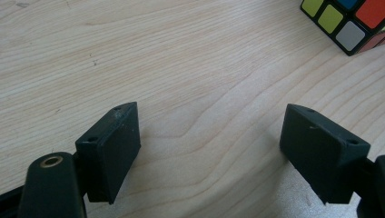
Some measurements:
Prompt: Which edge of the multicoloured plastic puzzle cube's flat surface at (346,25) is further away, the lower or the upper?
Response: Lower

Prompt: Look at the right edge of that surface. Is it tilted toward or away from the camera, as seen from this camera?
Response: Toward

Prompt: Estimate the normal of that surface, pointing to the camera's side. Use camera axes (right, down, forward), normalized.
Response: [-0.92, 0.34, -0.21]

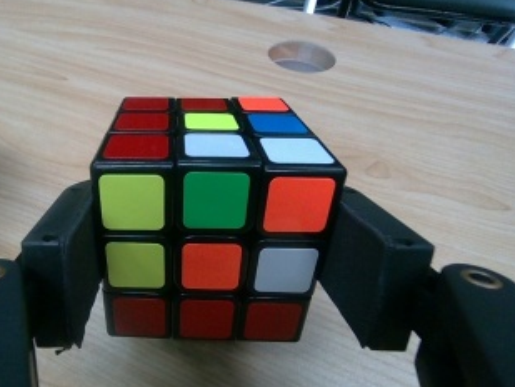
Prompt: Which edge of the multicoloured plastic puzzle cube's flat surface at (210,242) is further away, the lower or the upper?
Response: Lower

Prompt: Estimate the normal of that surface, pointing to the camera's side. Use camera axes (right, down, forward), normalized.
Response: [0.18, 0.44, -0.88]

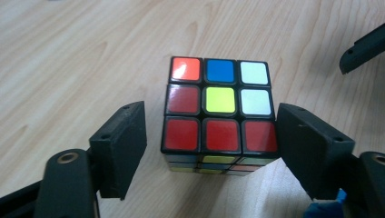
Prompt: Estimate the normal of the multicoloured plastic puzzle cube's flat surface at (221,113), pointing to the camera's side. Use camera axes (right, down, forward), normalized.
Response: [0.02, -0.42, -0.91]

